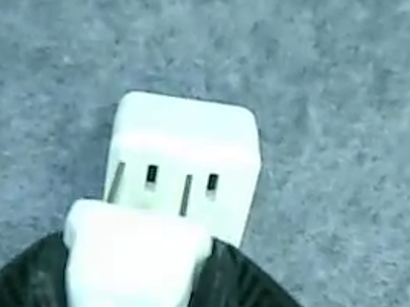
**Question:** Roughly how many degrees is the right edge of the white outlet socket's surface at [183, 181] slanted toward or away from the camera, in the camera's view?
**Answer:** 2 degrees away from the camera

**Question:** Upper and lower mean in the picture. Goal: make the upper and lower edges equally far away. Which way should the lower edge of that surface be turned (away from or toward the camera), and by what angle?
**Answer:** turn it 29 degrees toward the camera

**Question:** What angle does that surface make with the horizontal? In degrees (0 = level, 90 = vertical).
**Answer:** 3 degrees

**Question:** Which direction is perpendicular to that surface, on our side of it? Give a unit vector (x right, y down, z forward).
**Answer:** x=0.06, y=0.44, z=-0.90

